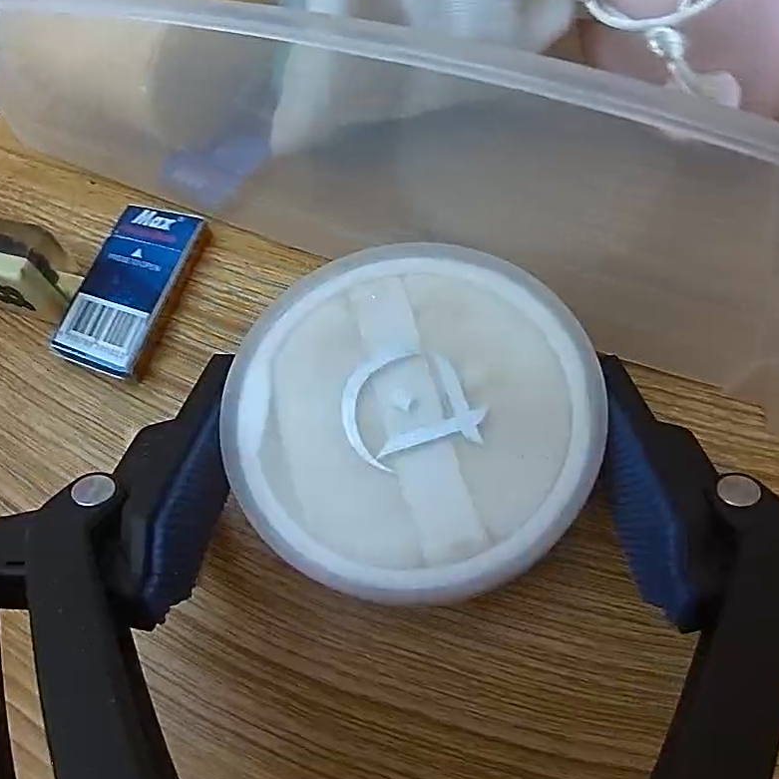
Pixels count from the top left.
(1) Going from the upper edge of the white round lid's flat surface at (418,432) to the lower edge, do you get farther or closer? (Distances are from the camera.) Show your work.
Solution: Normal (right, down, forward): x=-0.11, y=-0.36, z=-0.93
Result: closer
